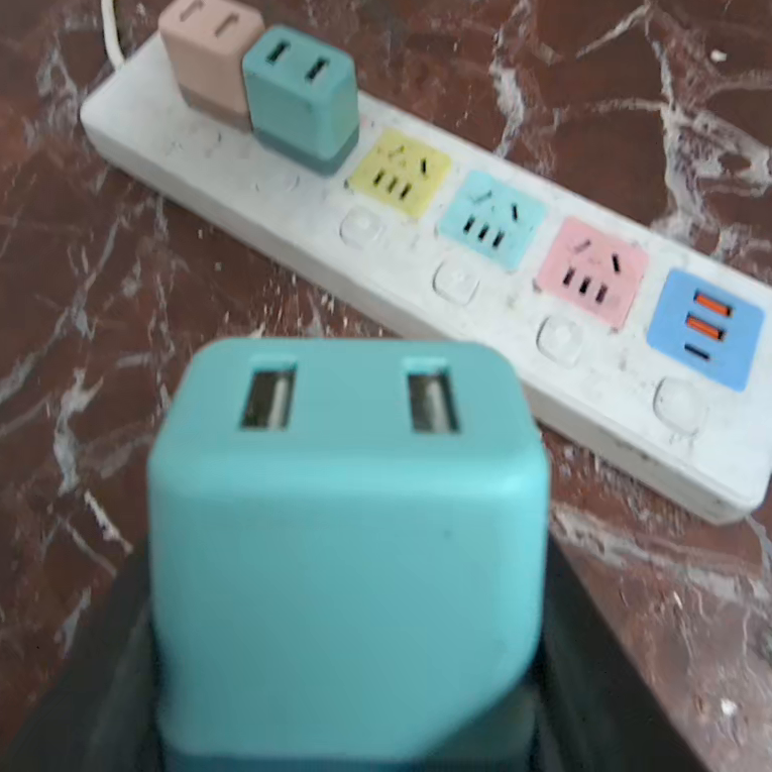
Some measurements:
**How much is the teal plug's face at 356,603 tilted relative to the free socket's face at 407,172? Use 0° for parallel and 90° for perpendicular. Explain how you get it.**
Normal (right, down, forward): [0.04, 0.44, -0.90]
Other normal: [0.00, -0.34, -0.94]
Result: 46°

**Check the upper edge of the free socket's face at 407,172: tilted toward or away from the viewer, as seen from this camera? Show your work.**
Normal (right, down, forward): [0.00, -0.34, -0.94]
Result: away from the viewer

